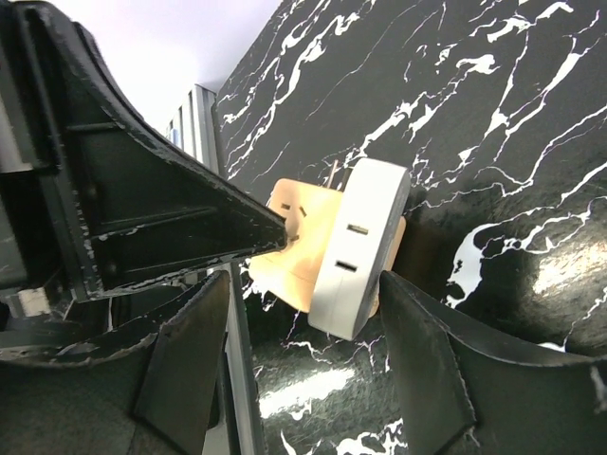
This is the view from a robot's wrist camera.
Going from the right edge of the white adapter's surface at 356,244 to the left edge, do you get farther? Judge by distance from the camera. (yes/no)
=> Yes
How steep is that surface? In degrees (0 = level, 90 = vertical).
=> 26°
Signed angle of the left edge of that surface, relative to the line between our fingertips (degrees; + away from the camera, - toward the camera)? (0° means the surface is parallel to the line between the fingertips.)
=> 23
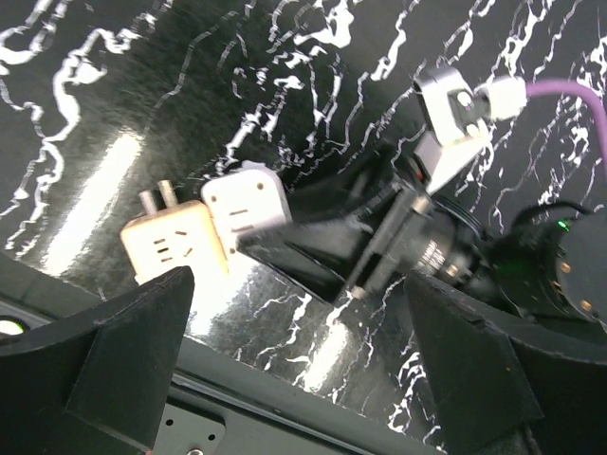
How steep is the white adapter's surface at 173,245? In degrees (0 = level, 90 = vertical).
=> 4°
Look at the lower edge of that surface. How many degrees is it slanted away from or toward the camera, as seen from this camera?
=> 15° away from the camera
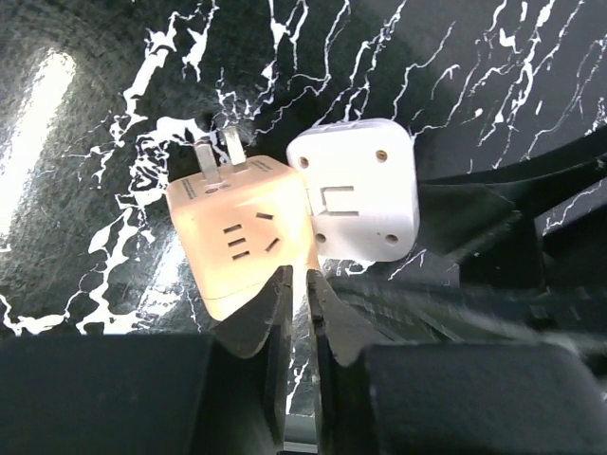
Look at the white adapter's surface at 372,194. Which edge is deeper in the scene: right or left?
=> The left edge
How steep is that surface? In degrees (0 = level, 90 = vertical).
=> 49°
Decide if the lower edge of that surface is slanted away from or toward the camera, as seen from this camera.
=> Away from the camera
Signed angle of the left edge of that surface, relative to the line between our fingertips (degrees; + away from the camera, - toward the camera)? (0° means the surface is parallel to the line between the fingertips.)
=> 25
